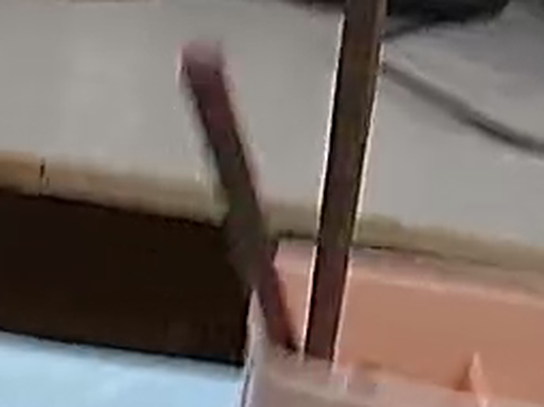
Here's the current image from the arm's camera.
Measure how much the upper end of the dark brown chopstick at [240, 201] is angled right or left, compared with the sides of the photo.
15 deg left
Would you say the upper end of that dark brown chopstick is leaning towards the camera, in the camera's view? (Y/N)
Y
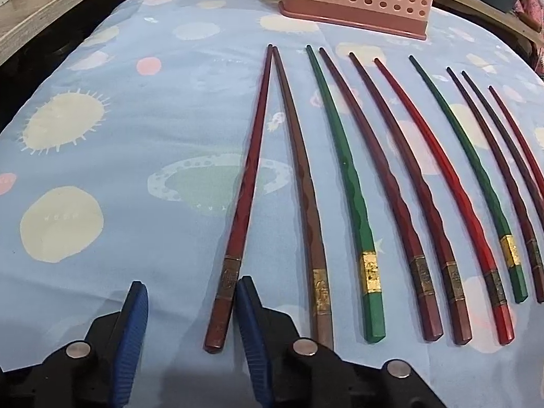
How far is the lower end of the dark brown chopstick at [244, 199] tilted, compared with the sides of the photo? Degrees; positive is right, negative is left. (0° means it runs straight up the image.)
-11
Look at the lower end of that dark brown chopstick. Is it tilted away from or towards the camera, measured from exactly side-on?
towards
